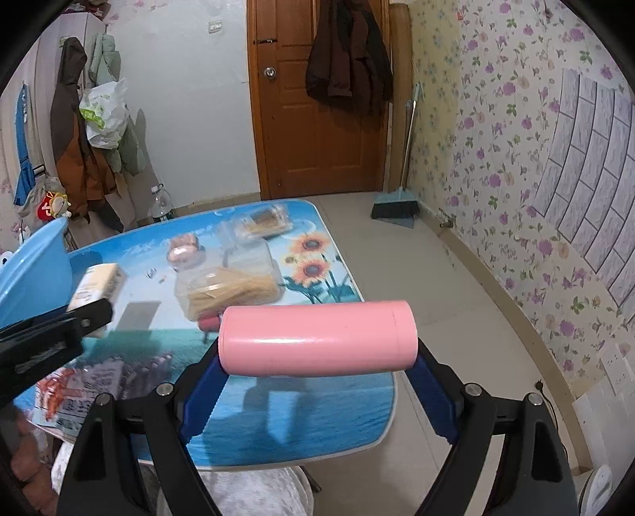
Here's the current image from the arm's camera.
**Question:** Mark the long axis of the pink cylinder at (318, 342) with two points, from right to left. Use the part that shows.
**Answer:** (417, 335) and (218, 341)

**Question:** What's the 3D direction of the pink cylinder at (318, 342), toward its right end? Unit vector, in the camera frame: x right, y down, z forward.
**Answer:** x=1.00, y=-0.03, z=0.00

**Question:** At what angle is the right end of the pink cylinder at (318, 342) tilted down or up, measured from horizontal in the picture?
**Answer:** up by 2 deg

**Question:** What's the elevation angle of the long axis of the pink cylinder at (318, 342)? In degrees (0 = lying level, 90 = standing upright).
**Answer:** 0 deg

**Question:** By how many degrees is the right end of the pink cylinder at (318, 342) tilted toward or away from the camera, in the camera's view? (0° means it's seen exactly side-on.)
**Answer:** 0 deg

